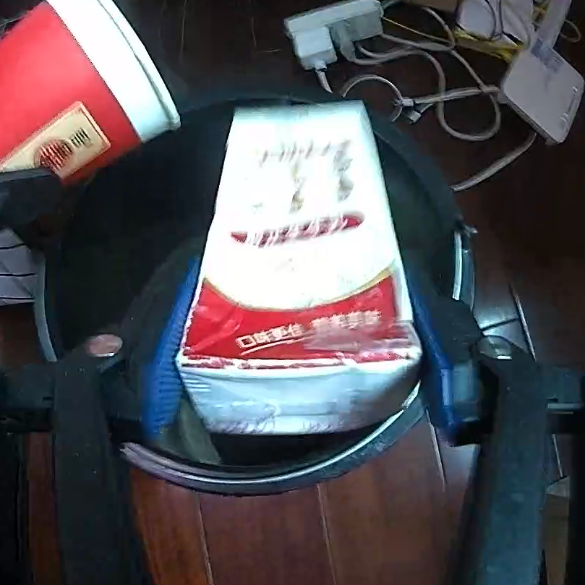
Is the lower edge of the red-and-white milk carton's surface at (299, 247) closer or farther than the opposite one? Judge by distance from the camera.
Closer
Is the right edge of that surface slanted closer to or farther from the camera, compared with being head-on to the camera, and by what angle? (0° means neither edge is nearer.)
Closer by 5°
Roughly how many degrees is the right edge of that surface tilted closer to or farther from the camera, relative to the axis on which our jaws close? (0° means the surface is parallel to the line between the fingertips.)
Closer by 5°
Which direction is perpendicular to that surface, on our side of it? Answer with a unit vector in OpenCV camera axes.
(-0.09, -0.38, -0.92)
